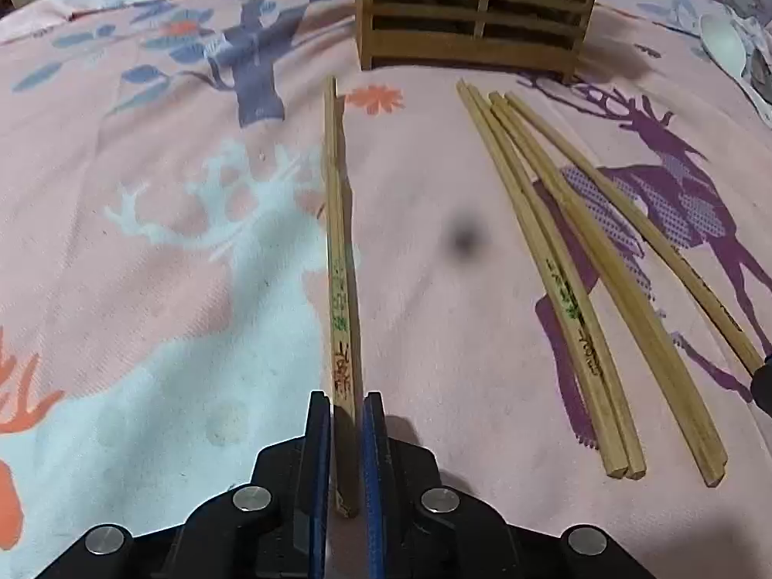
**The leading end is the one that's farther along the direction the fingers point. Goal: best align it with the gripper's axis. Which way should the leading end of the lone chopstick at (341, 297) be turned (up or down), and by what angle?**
turn it down by 38 deg

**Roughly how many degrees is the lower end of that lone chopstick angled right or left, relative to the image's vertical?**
right by 3 deg

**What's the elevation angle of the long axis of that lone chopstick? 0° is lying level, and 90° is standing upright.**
0 deg

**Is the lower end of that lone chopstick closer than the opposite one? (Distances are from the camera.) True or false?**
true

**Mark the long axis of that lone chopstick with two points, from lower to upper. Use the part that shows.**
(352, 517) and (331, 76)

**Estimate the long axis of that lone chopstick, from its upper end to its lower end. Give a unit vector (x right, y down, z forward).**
x=0.09, y=0.80, z=-0.59

